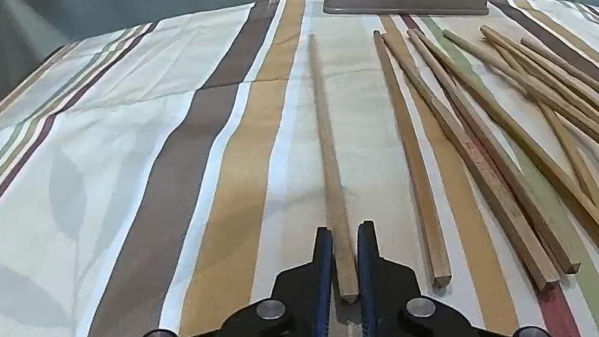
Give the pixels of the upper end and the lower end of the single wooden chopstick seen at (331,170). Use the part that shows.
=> (311,35) and (353,304)
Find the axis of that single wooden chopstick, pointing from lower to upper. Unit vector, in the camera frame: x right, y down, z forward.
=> x=-0.03, y=-0.63, z=0.77
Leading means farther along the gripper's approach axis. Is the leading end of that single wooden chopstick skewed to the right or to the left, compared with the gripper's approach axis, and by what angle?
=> To the left by 7 deg.
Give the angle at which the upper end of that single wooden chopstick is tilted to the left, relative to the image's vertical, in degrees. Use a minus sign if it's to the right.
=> 9
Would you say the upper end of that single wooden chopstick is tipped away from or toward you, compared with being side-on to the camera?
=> Away from me.
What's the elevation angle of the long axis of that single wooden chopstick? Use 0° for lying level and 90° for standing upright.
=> 1 deg.
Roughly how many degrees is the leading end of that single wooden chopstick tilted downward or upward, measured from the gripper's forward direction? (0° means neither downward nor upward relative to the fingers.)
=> Upward by 21 deg.
